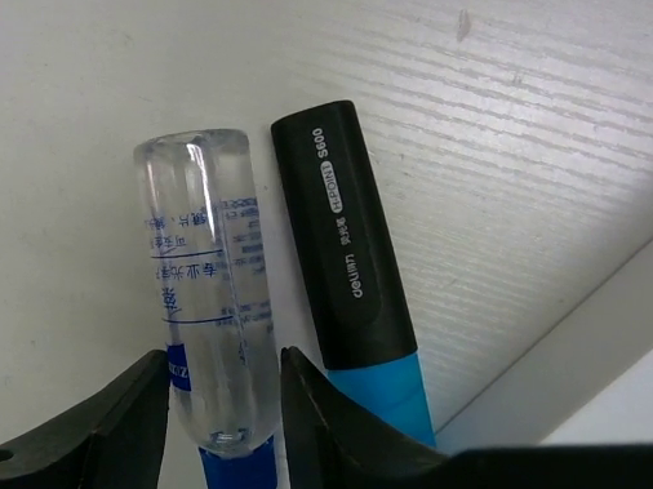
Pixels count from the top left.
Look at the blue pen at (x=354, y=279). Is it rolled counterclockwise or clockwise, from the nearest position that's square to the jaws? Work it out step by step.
Ends: upper (x=313, y=107); lower (x=395, y=452)
Axis, lower to upper (right, down, forward): x=-0.24, y=-0.97, z=-0.06
Fingers: x=-0.11, y=-0.70, z=0.70
Result: counterclockwise
